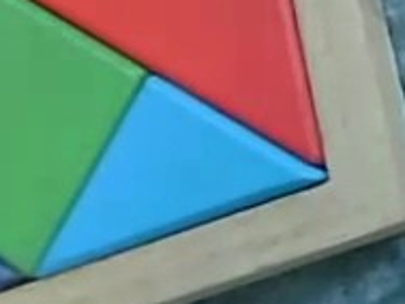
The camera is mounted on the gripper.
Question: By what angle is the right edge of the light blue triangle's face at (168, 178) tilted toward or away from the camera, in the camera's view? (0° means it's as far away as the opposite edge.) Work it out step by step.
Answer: Normal (right, down, forward): x=-0.57, y=-0.04, z=-0.82
Result: toward by 36 degrees

